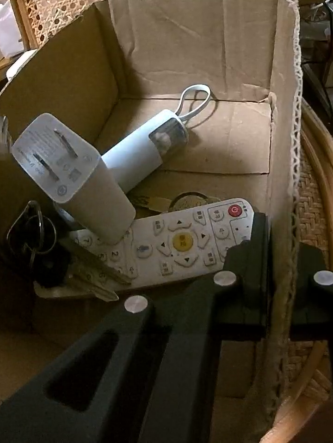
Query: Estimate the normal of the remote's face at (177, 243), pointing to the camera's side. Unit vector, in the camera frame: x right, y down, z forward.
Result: (-0.19, -0.34, -0.92)
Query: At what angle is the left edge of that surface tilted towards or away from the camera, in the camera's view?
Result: away by 9°
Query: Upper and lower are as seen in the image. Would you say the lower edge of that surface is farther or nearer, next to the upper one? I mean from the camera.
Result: nearer
